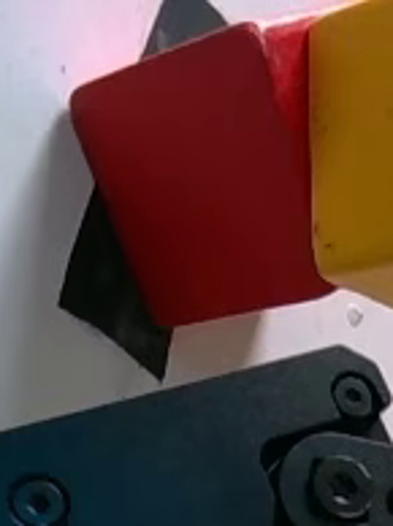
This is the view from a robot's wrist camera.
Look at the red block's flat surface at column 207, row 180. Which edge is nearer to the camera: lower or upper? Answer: upper
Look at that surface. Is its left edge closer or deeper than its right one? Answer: deeper
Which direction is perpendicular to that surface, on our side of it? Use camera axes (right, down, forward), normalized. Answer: x=-0.59, y=0.29, z=-0.75
